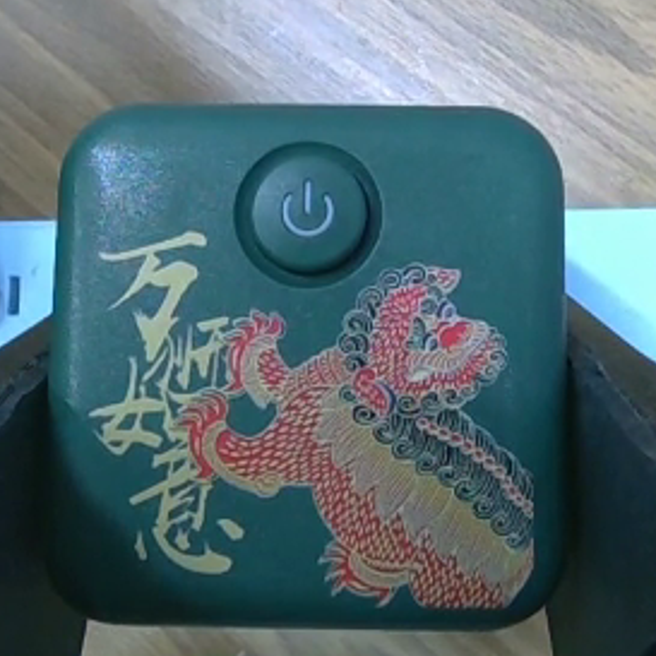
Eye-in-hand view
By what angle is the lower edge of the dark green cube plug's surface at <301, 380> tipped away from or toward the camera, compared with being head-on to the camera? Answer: 0 degrees.
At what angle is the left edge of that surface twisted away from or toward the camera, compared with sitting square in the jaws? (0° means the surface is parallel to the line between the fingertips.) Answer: Toward by 1 degree.
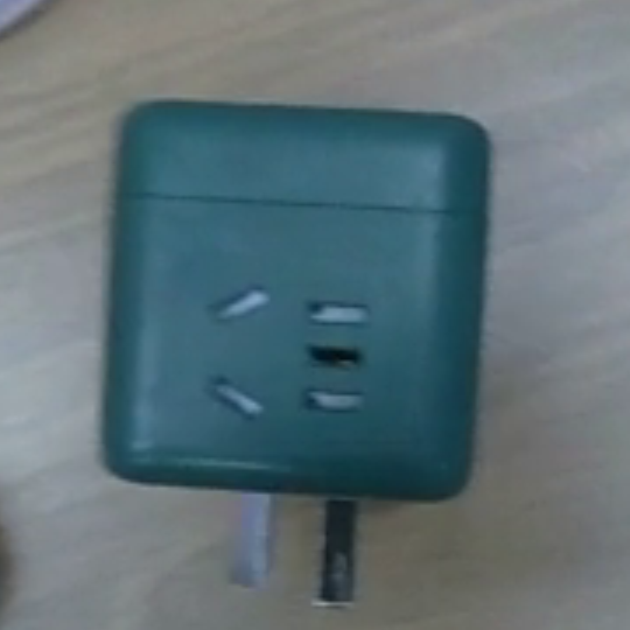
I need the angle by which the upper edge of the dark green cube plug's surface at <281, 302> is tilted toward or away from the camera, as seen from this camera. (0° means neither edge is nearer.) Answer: Away by 3 degrees.
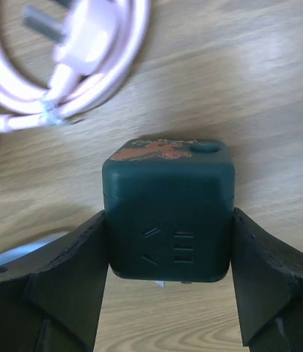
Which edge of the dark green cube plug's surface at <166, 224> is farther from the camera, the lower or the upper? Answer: Lower.
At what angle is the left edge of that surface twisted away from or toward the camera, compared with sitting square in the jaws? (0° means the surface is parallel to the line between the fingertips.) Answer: Away by 4 degrees.
